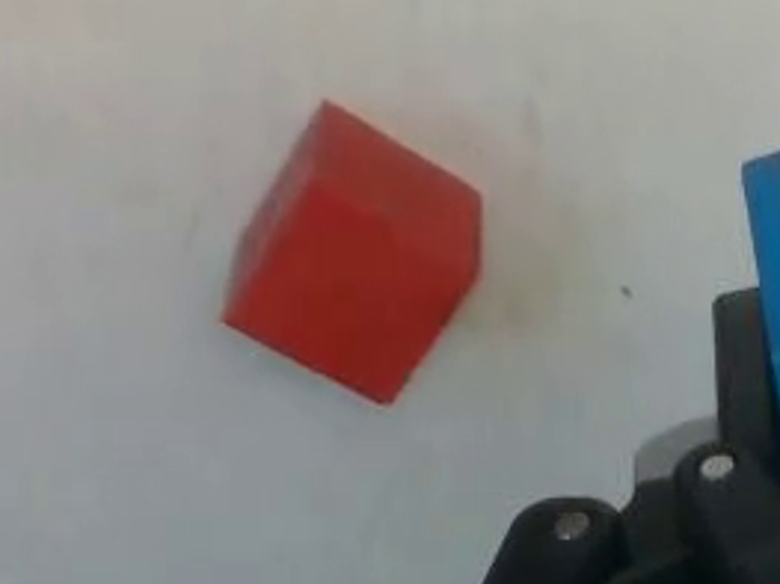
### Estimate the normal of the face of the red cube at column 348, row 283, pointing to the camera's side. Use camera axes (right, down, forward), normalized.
(-0.04, 0.46, -0.89)

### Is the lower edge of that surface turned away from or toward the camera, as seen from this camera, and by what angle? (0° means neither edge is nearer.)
away by 27°

